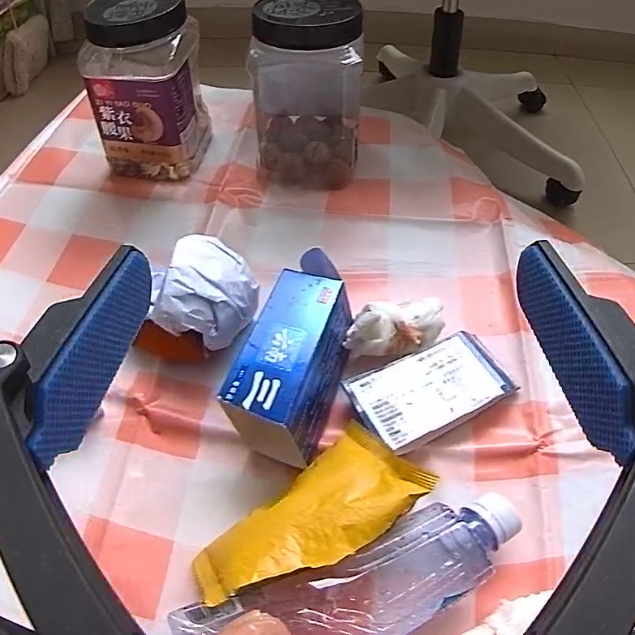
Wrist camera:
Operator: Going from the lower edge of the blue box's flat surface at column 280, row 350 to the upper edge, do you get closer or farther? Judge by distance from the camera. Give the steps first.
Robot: Normal (right, down, forward): x=-0.06, y=-0.58, z=-0.81
Result: Farther
